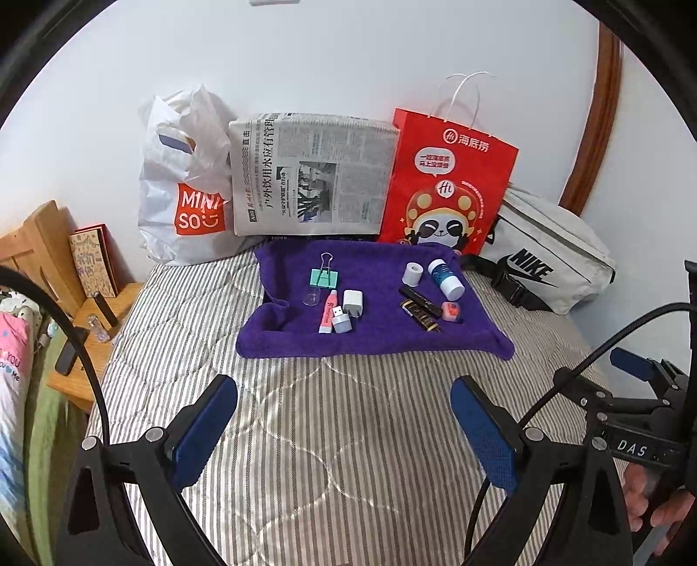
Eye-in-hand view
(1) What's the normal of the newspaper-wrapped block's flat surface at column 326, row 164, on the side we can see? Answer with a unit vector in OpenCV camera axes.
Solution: (0.13, 0.59, -0.80)
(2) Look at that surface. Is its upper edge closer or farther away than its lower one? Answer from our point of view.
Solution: closer
